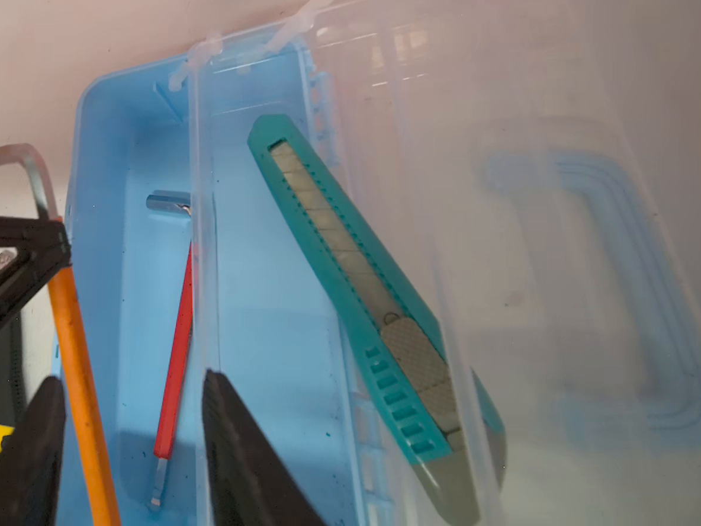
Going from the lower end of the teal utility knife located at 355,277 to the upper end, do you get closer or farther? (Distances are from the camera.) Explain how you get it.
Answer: Ends: upper 267,113; lower 486,523
Axis, lower to upper (right, down, forward): (-0.43, -0.89, 0.17)
Result: farther
